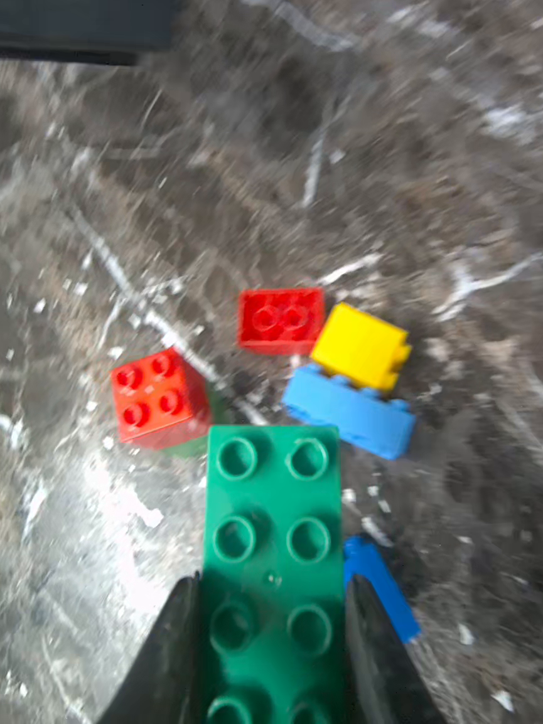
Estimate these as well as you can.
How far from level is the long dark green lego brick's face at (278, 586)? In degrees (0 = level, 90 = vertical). 8°
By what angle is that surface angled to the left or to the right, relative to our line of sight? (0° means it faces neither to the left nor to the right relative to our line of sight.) 1° to the right
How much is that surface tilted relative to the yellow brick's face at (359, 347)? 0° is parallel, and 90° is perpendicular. 8°
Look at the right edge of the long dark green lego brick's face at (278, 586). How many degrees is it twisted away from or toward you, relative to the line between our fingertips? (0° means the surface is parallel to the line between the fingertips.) 0°
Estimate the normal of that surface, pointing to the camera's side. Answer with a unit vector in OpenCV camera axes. (0.00, -0.33, -0.94)
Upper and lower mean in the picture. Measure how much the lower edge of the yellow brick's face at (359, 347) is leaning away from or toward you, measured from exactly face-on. 18° toward me
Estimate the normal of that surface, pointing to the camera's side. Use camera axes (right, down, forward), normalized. (-0.13, -0.28, -0.95)
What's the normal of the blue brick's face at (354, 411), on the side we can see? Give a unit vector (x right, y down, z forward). (-0.15, -0.27, -0.95)
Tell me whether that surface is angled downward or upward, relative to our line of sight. upward
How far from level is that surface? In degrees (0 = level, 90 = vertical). 2°
